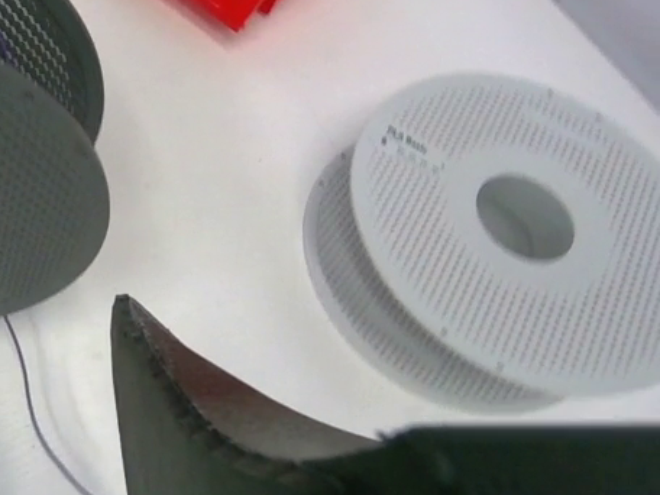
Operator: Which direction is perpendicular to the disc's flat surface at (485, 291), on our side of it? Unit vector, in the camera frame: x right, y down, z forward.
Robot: [0.41, -0.40, -0.82]
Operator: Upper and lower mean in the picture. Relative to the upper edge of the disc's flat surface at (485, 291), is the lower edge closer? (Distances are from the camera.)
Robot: Yep
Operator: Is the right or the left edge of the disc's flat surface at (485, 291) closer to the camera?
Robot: Left
